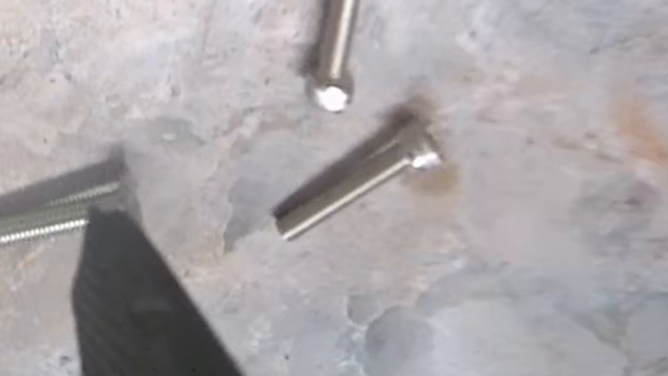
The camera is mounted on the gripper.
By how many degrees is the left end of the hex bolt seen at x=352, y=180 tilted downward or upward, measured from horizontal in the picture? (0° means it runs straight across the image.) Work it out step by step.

Ends: left x=276, y=228; right x=429, y=130
Result: downward by 32°

